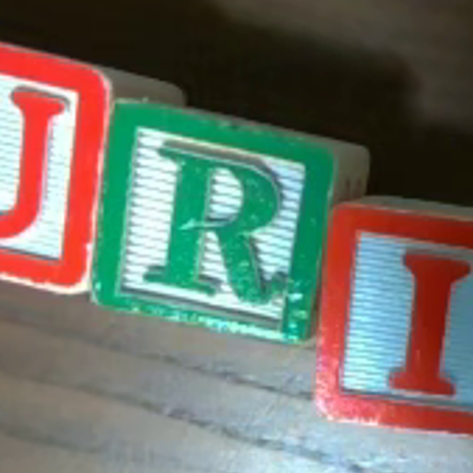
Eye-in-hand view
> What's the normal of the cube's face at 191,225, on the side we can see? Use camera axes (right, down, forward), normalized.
x=-0.28, y=0.08, z=-0.96
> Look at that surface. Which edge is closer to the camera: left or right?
the right edge
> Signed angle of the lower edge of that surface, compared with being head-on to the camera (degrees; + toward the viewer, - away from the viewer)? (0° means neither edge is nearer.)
-5
